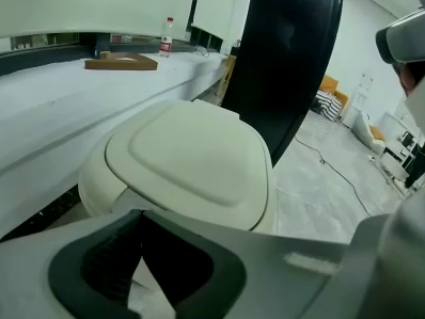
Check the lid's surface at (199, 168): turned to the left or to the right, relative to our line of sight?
Right.
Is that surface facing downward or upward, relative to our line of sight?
Up.
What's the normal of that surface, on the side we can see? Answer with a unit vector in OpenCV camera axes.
[0.43, -0.68, -0.60]
